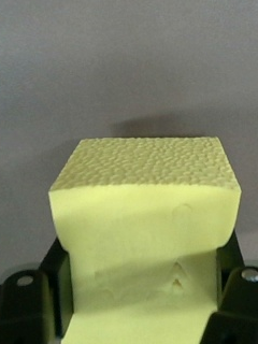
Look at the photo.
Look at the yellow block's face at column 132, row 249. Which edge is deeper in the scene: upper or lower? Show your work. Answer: Normal (right, down, forward): (-0.09, 0.34, -0.94)
Result: the lower edge
